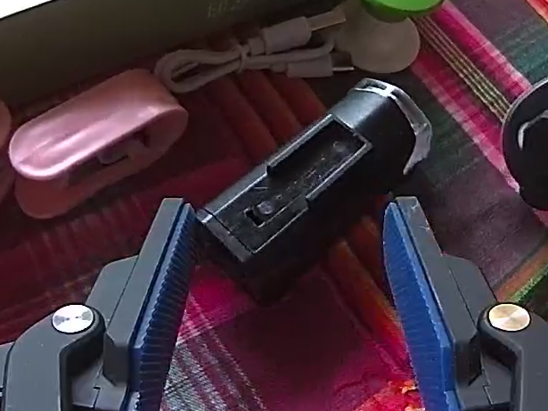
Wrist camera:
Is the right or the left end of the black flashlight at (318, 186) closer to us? left
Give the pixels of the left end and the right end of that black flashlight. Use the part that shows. (222, 269) and (412, 99)
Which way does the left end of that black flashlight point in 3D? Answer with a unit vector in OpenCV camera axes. [-0.72, 0.62, -0.32]
